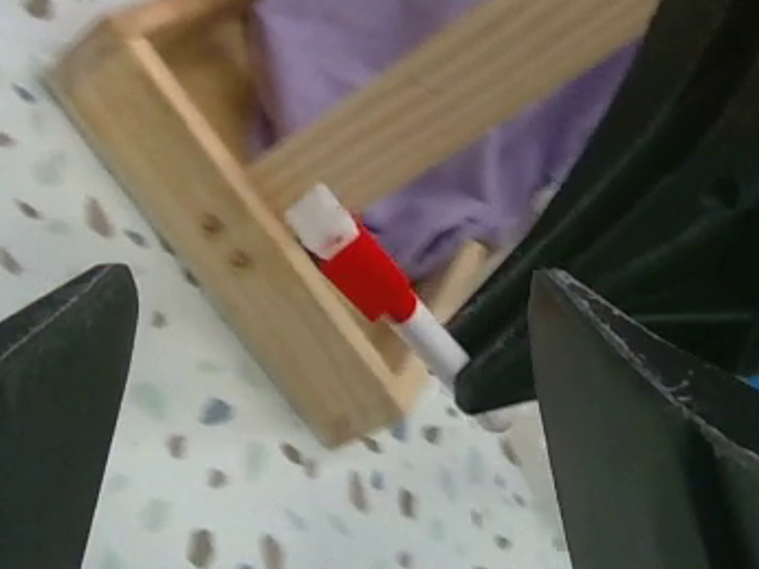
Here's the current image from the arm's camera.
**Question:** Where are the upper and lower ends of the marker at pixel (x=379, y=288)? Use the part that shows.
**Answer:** (x=297, y=201) and (x=463, y=377)

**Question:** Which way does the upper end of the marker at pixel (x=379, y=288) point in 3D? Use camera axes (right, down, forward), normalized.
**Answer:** (-0.41, -0.44, -0.80)

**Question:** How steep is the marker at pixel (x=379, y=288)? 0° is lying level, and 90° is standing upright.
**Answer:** 17°

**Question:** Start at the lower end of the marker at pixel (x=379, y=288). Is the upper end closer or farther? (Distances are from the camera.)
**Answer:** closer

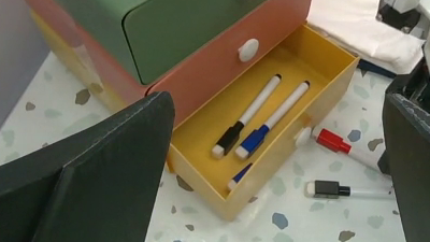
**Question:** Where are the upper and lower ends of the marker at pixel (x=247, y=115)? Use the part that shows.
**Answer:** (x=279, y=75) and (x=214, y=157)

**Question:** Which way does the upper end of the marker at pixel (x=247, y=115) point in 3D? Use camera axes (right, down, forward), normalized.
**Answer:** (0.59, -0.68, 0.43)

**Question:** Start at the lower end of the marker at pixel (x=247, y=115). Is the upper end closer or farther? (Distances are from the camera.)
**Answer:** farther

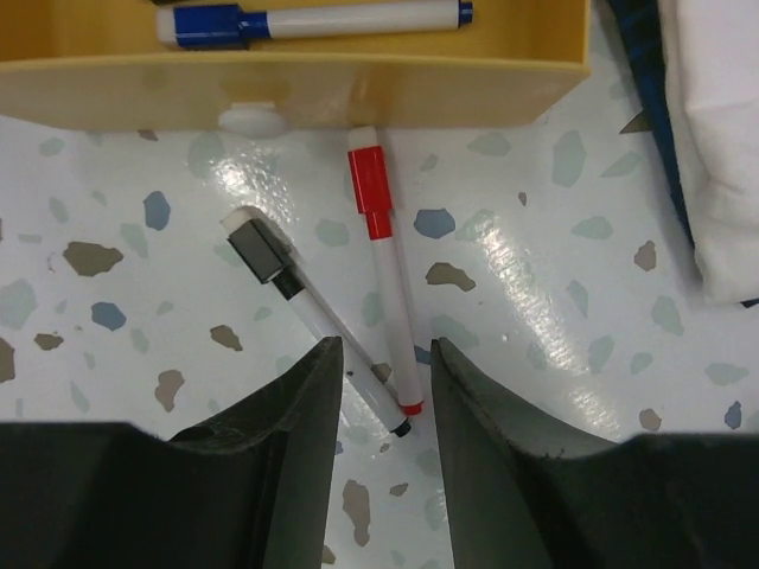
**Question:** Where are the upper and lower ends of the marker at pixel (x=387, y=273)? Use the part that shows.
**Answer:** (x=360, y=128) and (x=414, y=415)

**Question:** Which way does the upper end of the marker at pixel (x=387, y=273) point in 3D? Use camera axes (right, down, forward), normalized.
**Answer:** (-0.19, -0.95, -0.24)

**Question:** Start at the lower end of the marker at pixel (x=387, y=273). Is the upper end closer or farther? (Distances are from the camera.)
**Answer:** closer

